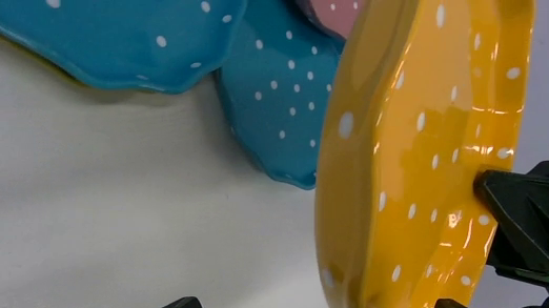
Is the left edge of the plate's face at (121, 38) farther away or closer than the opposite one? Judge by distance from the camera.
Closer
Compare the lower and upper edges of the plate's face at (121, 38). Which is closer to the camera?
The lower edge
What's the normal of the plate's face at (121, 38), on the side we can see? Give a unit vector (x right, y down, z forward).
x=0.67, y=-0.15, z=-0.73
